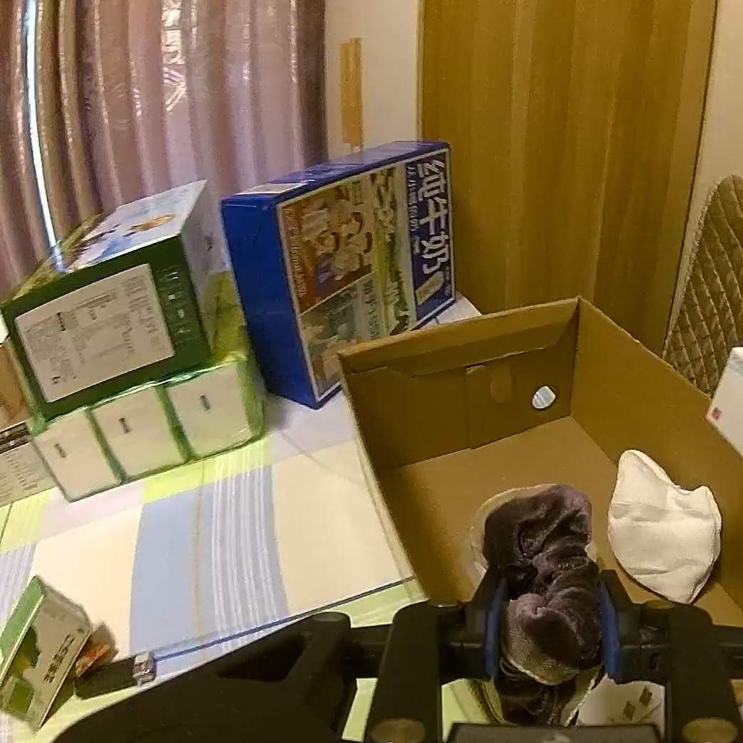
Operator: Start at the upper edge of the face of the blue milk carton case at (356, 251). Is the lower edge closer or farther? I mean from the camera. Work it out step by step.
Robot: Normal (right, down, forward): [0.76, 0.22, -0.62]
Result: Farther.
